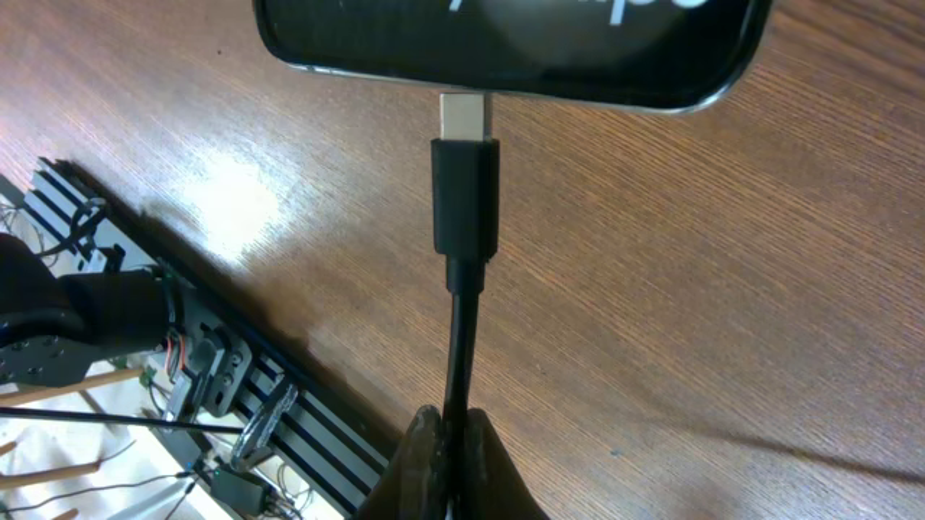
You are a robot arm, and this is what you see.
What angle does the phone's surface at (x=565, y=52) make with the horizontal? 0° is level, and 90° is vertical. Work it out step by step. Normal (right, down, forward): [-0.36, 0.33, -0.87]
Up: [-0.35, 0.05, -0.94]
Result: 17°
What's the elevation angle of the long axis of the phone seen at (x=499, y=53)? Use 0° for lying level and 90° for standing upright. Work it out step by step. Ends: left (x=258, y=38); right (x=752, y=72)
Axis, right to left (right, down, forward): [-0.93, -0.20, 0.30]
Up: [-0.35, 0.05, -0.94]
Result: 2°
